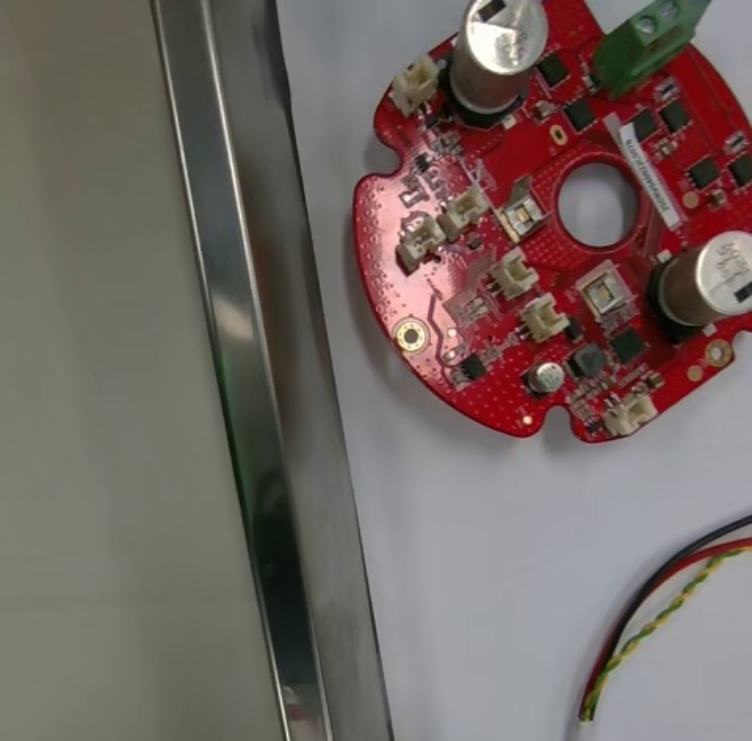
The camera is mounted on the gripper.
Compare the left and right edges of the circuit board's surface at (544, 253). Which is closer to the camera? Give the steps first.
Normal (right, down, forward): [0.08, -0.12, -0.99]
Result: left

